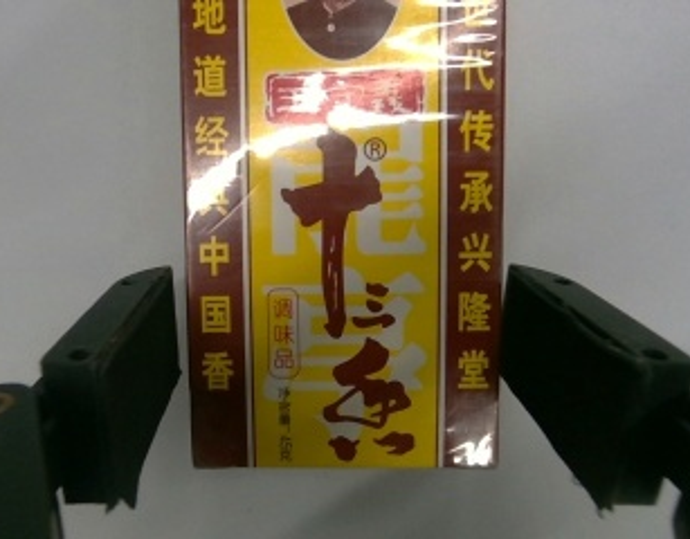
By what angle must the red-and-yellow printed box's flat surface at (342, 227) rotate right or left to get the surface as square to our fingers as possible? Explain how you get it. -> Normal (right, down, forward): (0.08, 0.11, -0.99)
Fingers: (-0.11, -0.30, 0.95)
Result: turn it 2° right
